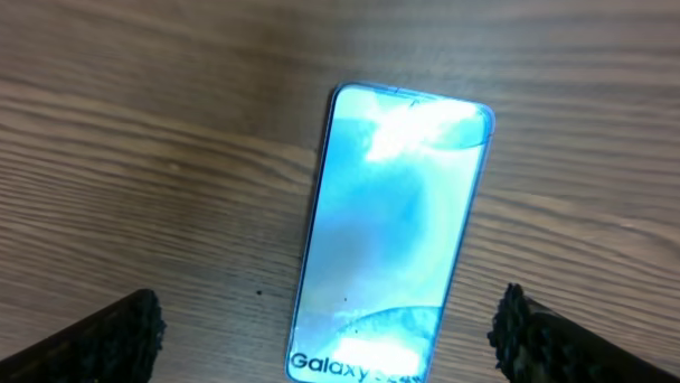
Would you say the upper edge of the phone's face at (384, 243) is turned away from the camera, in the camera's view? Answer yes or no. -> no
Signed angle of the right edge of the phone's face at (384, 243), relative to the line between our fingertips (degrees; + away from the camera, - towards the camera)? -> 0
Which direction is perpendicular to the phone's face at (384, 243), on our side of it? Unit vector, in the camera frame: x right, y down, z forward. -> (0.01, 0.21, -0.98)
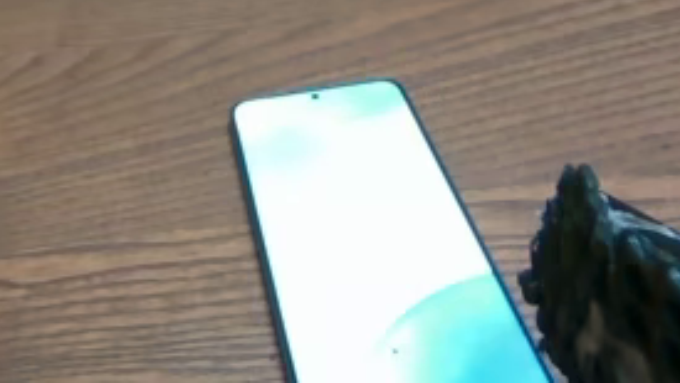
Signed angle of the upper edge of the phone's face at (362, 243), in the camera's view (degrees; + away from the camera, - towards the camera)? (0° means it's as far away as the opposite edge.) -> 39
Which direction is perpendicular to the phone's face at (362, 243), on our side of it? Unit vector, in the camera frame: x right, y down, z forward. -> (0.01, -0.67, -0.74)
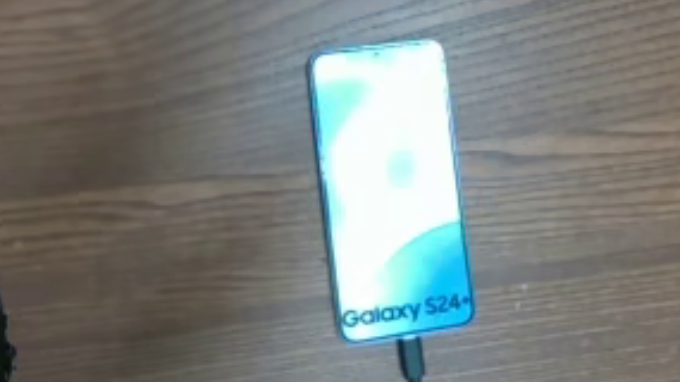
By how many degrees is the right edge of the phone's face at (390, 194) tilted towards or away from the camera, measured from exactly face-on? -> away by 9 degrees
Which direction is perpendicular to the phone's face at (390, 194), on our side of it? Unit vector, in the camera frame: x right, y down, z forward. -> (0.09, 0.07, -0.99)
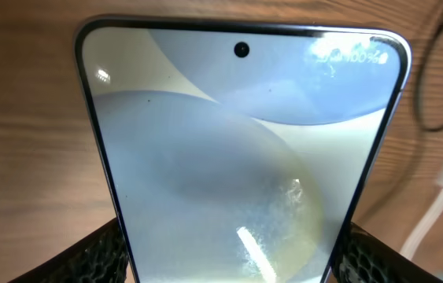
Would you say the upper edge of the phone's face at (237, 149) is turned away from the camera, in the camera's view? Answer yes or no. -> no
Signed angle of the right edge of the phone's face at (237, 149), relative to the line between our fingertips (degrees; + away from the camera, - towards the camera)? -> -1
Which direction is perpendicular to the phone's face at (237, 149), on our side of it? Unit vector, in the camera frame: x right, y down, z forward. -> (-0.07, 0.49, -0.87)
